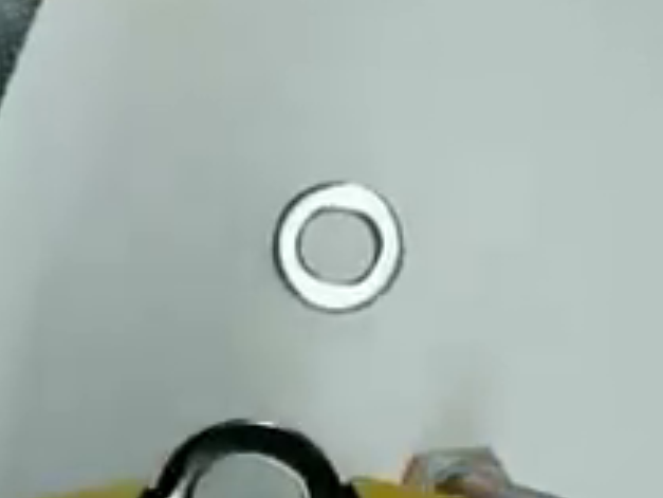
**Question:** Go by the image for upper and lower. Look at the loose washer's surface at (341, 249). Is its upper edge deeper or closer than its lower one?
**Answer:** deeper

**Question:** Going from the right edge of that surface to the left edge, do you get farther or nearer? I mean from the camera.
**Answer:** nearer

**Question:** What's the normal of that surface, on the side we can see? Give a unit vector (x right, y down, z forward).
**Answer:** [0.13, -0.19, -0.97]

